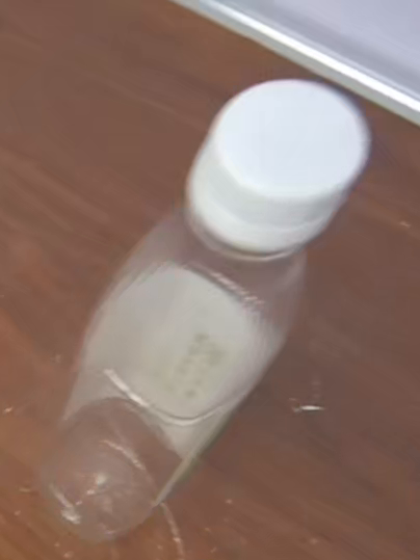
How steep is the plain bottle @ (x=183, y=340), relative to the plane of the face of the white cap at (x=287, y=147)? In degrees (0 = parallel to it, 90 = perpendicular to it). 67 degrees
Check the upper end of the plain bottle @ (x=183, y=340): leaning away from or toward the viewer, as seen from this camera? toward the viewer
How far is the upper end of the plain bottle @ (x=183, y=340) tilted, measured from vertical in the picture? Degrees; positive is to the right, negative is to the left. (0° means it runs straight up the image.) 29
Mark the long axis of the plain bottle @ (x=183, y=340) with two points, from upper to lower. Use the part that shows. (x=325, y=85) and (x=76, y=532)
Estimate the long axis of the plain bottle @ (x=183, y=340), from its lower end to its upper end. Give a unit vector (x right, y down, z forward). (0.34, -0.71, -0.61)
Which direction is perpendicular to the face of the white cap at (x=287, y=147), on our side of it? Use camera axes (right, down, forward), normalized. (0.15, -0.48, -0.87)
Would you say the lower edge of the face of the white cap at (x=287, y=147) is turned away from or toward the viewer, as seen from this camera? toward the viewer
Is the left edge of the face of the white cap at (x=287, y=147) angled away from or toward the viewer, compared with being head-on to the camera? toward the viewer
